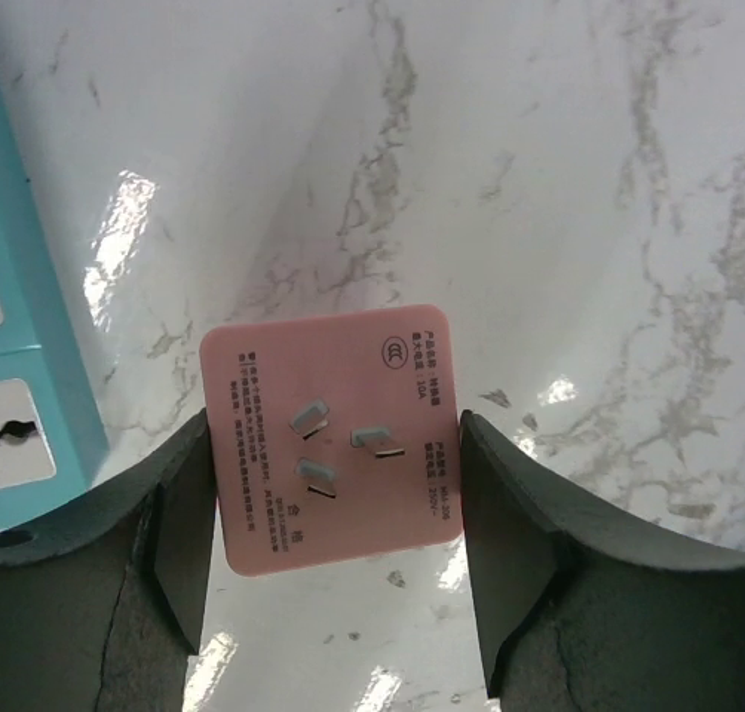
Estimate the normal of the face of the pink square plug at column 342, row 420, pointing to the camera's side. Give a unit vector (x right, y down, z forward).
x=0.21, y=0.05, z=-0.98
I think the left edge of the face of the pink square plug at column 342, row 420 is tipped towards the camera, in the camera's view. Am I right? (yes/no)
Yes
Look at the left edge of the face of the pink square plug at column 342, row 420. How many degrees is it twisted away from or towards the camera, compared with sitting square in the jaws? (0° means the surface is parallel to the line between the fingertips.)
Towards the camera by 10°
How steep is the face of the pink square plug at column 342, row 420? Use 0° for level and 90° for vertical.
14°
